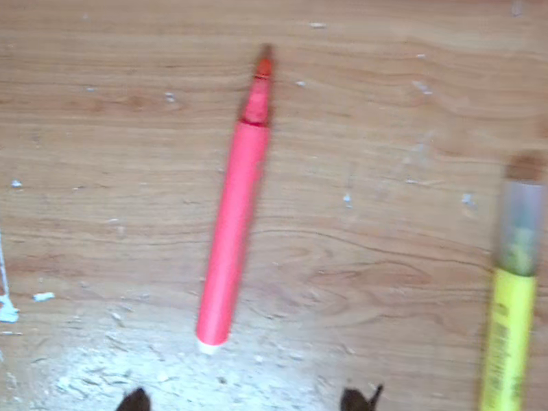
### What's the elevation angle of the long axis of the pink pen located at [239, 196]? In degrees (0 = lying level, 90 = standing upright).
1 degree

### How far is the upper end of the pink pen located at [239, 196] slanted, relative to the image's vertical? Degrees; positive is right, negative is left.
11

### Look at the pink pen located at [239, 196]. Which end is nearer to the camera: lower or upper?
the upper end

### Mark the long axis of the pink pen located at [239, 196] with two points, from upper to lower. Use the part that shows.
[268, 46] and [208, 353]

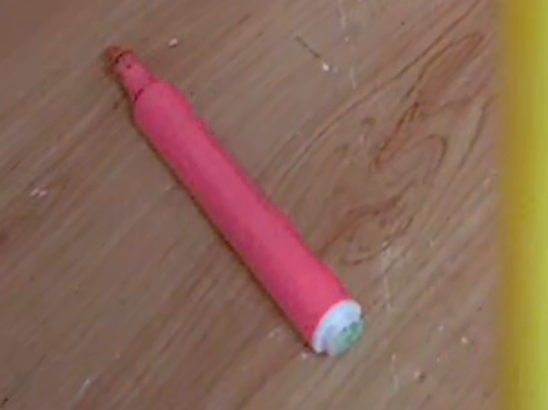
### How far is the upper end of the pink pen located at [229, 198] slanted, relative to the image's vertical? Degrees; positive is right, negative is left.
-39

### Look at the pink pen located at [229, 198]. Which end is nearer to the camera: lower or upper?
the lower end

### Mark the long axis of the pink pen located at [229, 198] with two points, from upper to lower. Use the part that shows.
[110, 50] and [348, 346]

